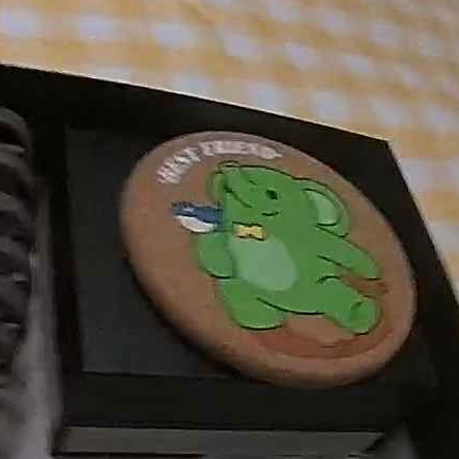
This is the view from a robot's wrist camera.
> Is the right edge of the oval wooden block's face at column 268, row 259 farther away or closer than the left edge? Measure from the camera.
farther away
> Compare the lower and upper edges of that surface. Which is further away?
upper
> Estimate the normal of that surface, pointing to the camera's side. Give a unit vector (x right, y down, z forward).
[0.38, -0.64, -0.66]
